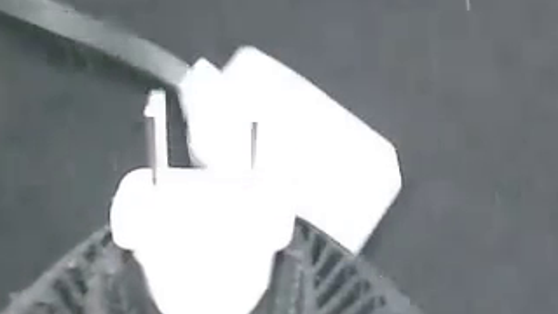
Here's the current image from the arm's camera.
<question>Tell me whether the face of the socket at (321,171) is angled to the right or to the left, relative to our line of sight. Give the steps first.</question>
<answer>Normal (right, down, forward): (0.20, -0.22, -0.95)
Result: right</answer>
